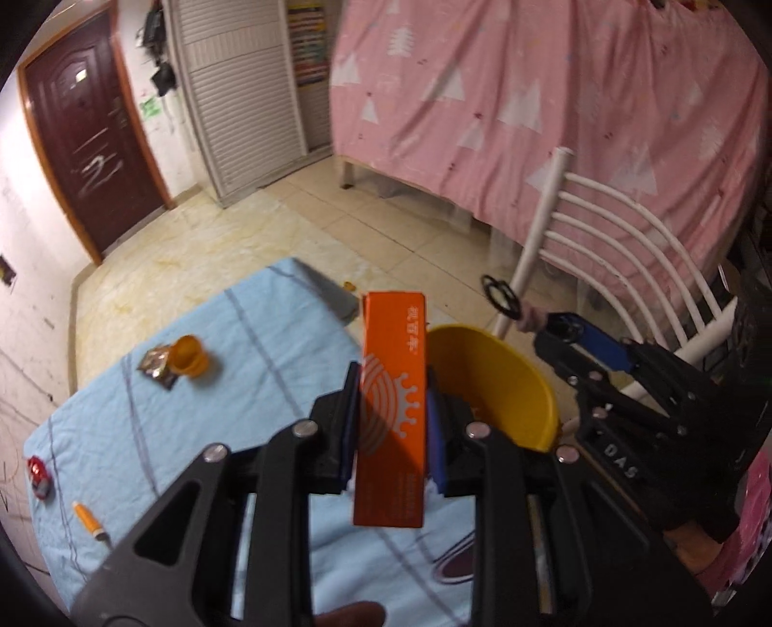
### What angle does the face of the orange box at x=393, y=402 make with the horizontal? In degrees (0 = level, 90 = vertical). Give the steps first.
Normal (right, down, forward): (0.00, -0.47, -0.88)
Up: (-0.04, -0.59, -0.81)
Result: 9°

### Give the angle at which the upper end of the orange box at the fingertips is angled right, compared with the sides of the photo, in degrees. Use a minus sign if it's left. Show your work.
Ends: upper x=397, y=292; lower x=389, y=527
Result: 2

